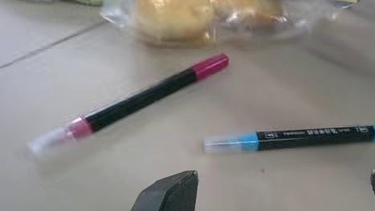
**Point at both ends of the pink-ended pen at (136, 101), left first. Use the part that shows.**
(32, 151) and (228, 58)

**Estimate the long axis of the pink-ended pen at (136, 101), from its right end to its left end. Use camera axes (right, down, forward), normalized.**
[-0.81, 0.44, -0.39]

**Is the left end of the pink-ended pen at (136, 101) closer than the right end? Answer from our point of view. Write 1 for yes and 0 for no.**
1

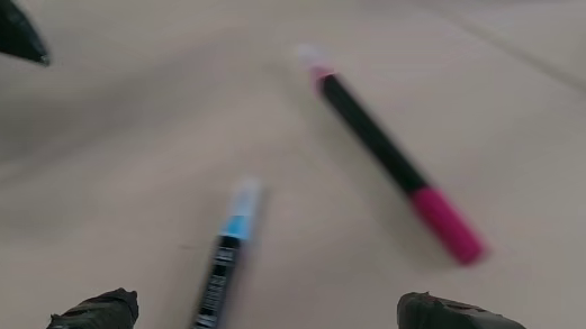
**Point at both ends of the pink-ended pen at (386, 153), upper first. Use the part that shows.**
(298, 48) and (475, 260)

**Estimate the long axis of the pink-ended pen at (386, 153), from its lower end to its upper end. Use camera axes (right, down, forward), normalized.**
[-0.42, -0.64, 0.64]

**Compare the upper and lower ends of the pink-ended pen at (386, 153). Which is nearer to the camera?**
the lower end

